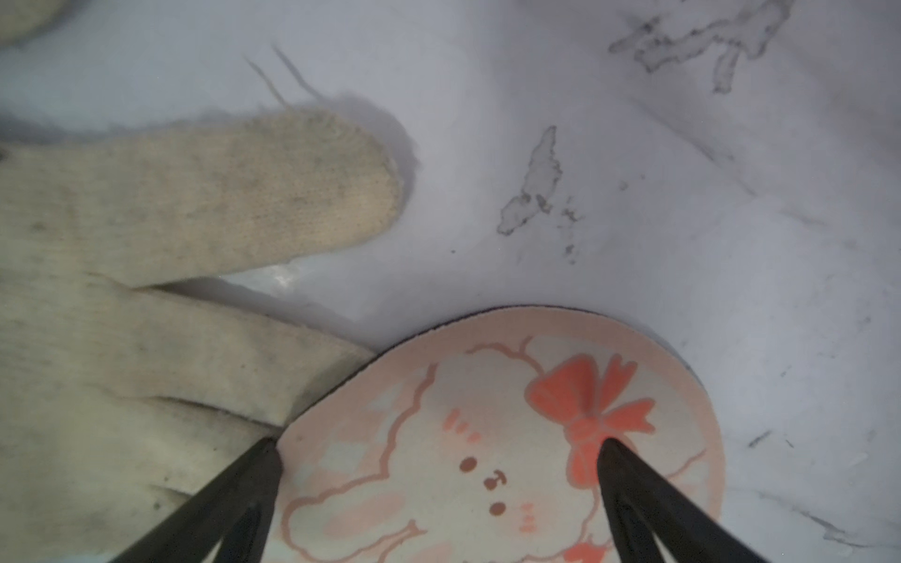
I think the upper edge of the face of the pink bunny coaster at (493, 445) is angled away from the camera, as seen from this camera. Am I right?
Nope

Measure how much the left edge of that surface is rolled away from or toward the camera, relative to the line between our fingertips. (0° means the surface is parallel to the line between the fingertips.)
Toward by 6°

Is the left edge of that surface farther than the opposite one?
Nope

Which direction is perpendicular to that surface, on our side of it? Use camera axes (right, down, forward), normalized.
(0.13, 0.30, -0.94)

